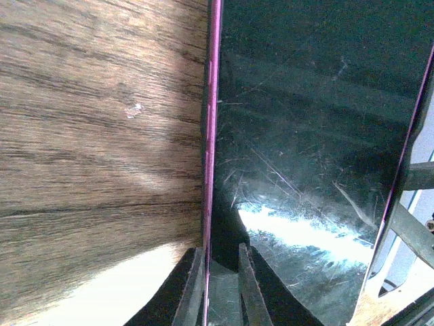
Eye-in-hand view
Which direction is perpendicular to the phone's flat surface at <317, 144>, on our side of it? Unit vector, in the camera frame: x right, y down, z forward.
x=0.22, y=0.26, z=-0.94
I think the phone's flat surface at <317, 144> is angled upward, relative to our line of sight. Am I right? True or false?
false
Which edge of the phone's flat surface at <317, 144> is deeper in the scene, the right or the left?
right
